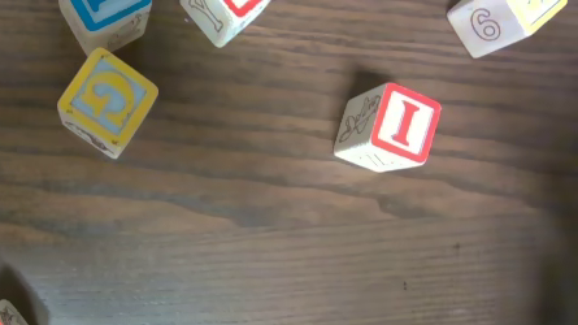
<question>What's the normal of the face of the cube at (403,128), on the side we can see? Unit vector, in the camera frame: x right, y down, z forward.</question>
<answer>[0.40, -0.13, -0.91]</answer>
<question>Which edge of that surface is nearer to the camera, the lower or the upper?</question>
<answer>lower</answer>
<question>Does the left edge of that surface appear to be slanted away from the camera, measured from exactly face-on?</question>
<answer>no</answer>
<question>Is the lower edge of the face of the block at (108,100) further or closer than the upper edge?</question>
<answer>closer</answer>
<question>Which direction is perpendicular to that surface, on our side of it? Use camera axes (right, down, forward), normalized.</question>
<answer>[0.45, -0.08, -0.89]</answer>
